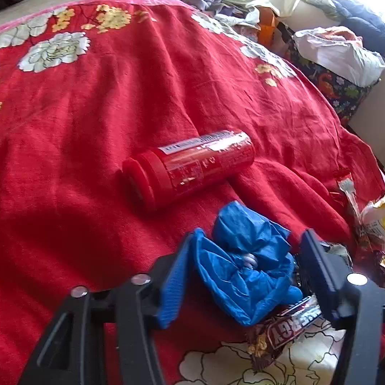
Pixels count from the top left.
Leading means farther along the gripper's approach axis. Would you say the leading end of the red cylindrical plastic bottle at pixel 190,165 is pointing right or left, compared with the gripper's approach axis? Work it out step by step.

Ends: right 252,144; left 128,189
Axis, left to right (right, down, forward): x=0.79, y=-0.36, z=0.50
Fingers: x=0.22, y=-0.30, z=0.93
Result: Right

